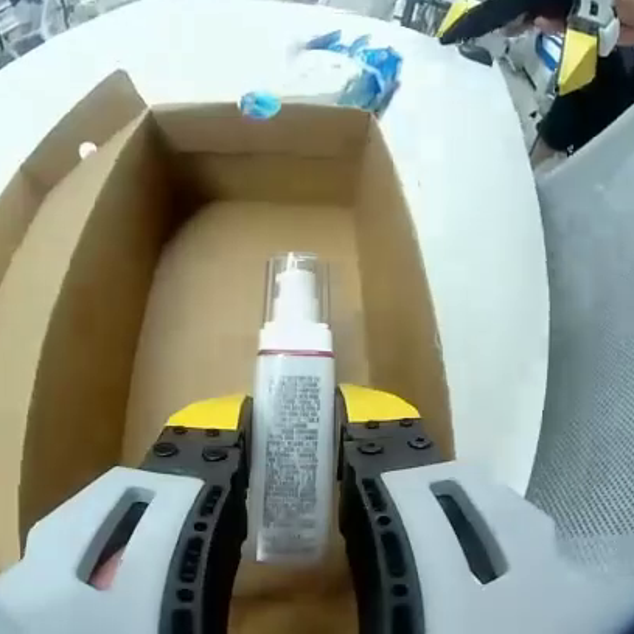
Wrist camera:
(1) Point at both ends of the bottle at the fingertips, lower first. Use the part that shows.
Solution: (289, 563) and (297, 252)
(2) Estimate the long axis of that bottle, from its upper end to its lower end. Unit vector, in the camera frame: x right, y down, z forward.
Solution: [0.02, 0.94, -0.33]
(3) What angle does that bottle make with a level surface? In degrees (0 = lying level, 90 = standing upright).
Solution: 4°
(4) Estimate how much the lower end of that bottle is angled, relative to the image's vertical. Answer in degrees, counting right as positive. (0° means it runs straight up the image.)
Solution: -1
